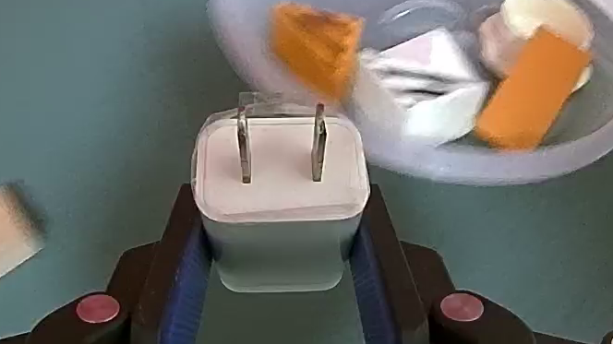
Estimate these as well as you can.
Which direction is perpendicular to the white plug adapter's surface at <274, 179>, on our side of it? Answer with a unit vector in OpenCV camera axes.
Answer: [0.02, -0.39, -0.92]
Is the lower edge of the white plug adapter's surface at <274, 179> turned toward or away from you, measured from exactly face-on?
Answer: Toward me.
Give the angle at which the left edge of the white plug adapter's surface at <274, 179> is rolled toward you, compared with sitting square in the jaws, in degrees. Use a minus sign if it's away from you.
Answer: -2
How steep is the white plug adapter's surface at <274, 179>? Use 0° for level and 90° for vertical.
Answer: 13°.
